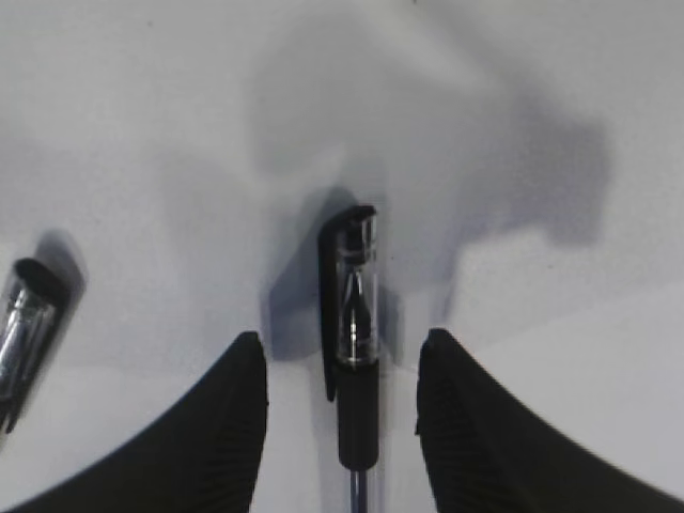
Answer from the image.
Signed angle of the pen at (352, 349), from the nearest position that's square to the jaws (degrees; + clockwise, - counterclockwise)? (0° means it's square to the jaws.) -3
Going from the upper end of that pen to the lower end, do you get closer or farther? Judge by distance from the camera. Farther
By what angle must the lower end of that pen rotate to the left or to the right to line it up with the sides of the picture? Turn it 3° to the left
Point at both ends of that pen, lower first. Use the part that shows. (361, 512) and (344, 206)
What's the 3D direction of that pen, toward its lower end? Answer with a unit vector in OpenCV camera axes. (0.05, 0.93, 0.36)
